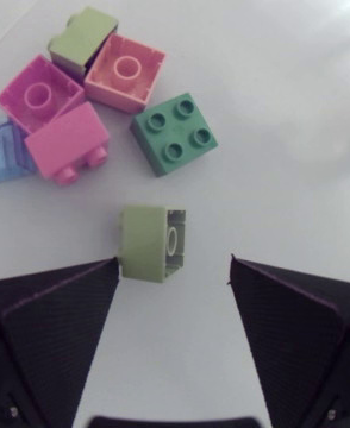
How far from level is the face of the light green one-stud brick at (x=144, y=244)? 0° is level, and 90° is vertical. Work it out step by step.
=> Normal (right, down, forward): x=-0.15, y=0.07, z=-0.99
Up: x=0.28, y=0.05, z=-0.96
Result: 25 deg
